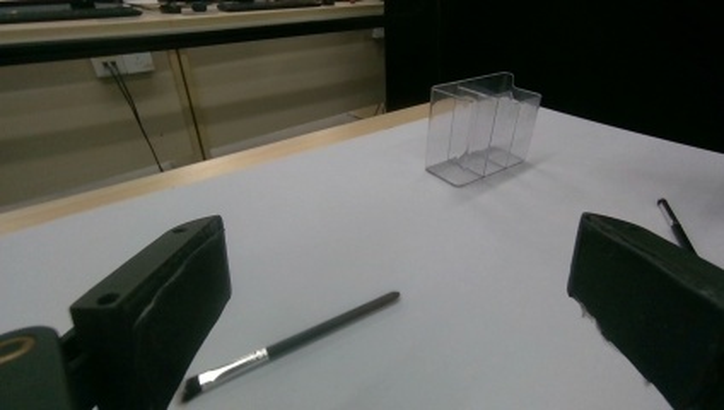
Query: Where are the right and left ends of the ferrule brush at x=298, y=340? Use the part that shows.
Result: x=400, y=294 and x=179, y=394
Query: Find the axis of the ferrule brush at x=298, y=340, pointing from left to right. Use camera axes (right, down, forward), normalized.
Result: x=0.87, y=-0.29, z=0.40
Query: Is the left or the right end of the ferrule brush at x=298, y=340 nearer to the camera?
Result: The left end
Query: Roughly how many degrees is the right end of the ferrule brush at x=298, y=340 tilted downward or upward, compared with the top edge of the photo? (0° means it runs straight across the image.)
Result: 25° upward
